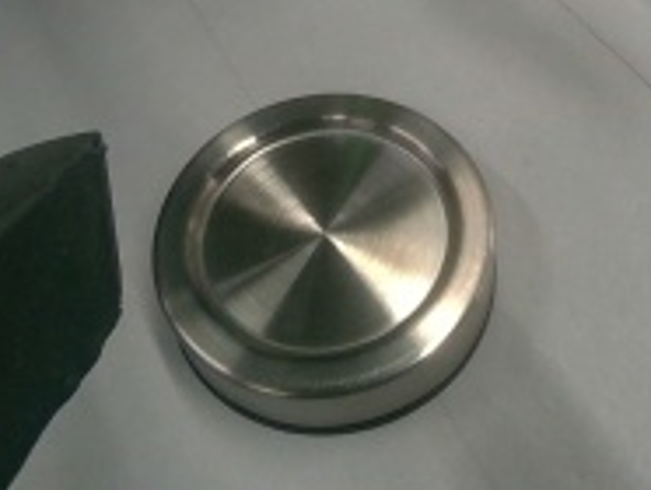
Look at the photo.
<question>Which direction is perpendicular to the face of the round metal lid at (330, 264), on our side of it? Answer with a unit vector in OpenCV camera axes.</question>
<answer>[-0.14, -0.44, -0.89]</answer>
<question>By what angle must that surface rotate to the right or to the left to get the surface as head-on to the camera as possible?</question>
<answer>Turn it 8 degrees to the right.</answer>
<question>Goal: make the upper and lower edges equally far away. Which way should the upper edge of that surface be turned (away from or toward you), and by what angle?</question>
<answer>Turn it 25 degrees toward me.</answer>
